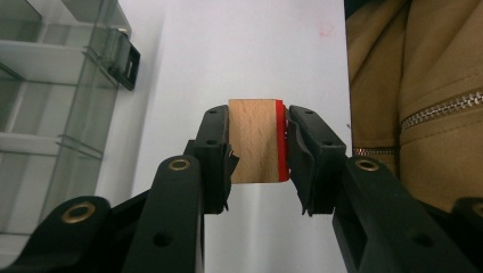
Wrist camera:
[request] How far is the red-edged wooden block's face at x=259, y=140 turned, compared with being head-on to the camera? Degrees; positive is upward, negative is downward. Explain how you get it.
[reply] Normal (right, down, forward): [0.03, -0.18, -0.98]
Result: 10
